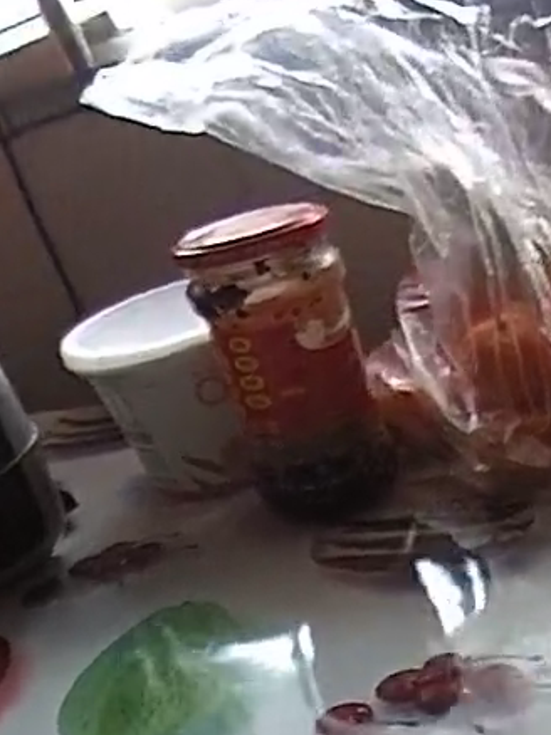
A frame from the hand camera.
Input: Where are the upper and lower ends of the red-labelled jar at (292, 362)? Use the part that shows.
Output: (253, 210) and (329, 517)
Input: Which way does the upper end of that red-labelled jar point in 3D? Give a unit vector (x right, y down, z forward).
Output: x=-0.22, y=-0.92, z=-0.32
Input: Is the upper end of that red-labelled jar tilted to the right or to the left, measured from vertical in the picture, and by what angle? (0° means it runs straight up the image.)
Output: 14 degrees left.
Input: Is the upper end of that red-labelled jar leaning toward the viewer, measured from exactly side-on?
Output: Yes.
